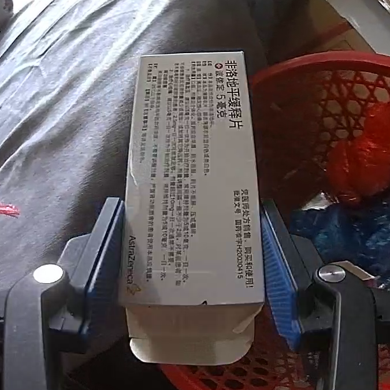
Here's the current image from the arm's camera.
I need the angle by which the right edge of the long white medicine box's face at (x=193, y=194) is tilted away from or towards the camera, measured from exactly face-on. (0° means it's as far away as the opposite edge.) 5 deg towards the camera
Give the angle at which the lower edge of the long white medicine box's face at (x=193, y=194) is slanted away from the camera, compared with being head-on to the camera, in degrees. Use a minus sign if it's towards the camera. -22
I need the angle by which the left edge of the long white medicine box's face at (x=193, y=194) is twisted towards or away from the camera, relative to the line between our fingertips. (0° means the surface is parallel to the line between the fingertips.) 6 deg away from the camera
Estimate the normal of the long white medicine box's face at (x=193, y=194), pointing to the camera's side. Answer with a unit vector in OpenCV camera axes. x=-0.07, y=-0.37, z=-0.93
